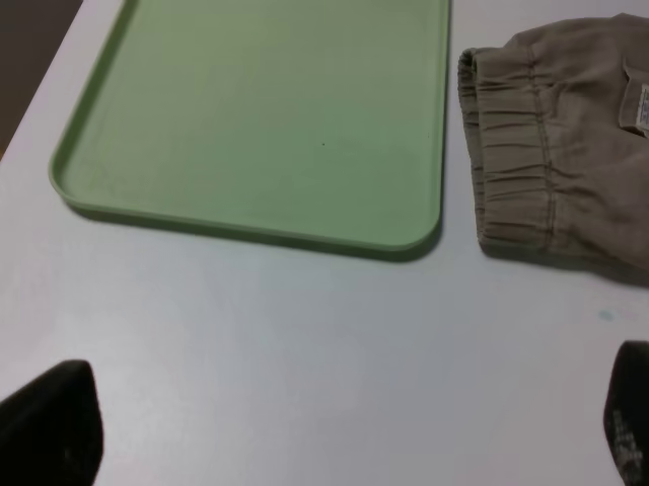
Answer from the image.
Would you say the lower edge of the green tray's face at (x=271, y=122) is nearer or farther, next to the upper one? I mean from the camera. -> Nearer.
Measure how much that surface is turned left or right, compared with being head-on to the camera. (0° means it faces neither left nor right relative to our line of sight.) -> 0°.
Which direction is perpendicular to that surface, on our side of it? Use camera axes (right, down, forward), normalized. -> x=0.06, y=-0.53, z=-0.84
